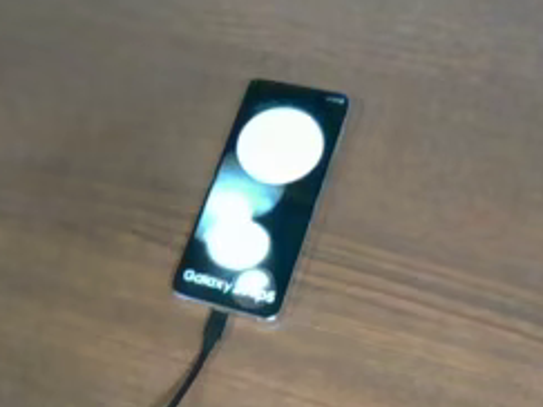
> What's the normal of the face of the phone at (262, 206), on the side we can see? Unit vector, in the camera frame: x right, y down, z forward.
x=-0.09, y=-0.49, z=-0.86
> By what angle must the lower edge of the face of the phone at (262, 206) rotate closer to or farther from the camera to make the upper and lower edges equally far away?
turn it 30° farther from the camera
